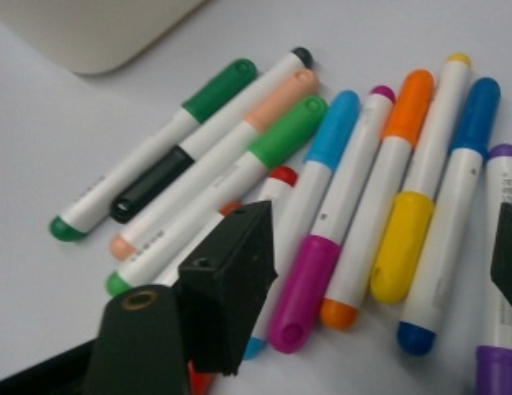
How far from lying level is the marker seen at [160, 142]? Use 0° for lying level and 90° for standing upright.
2 deg
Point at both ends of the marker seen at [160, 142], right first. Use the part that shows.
[251, 61] and [54, 237]
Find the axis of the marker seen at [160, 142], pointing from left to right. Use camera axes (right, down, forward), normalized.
[0.69, -0.72, 0.04]
